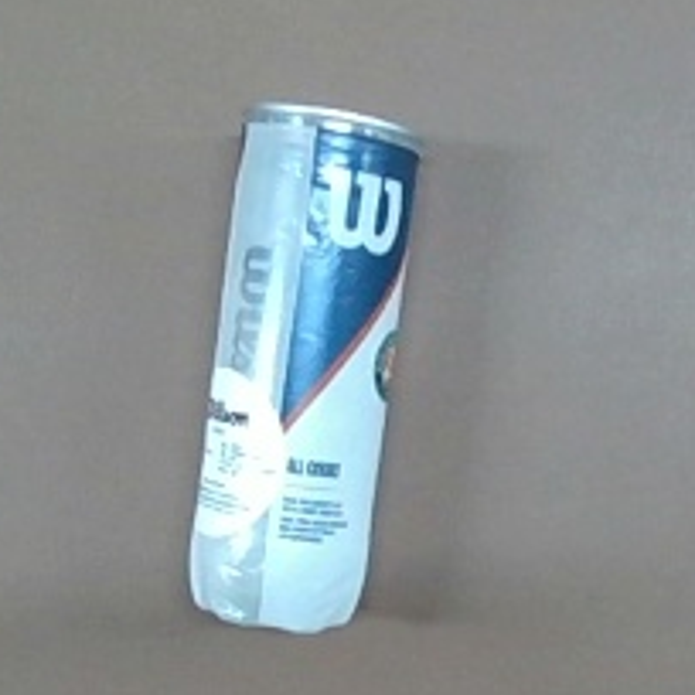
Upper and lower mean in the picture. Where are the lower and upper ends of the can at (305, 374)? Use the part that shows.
(268, 626) and (344, 111)
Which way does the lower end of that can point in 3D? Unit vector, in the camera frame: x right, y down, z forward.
(-0.16, 0.99, 0.05)
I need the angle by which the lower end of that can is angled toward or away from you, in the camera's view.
5° away.
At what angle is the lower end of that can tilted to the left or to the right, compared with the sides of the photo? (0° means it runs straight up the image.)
8° left.
